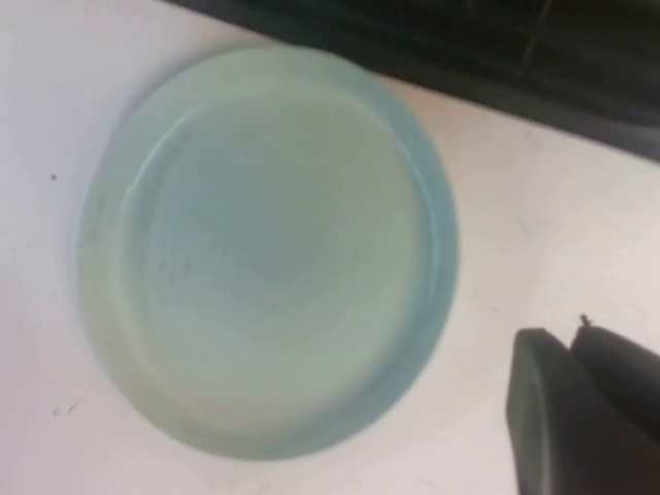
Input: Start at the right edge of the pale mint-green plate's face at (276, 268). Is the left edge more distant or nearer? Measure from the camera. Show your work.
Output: Normal (right, down, forward): (-0.31, -0.08, -0.95)
Result: more distant
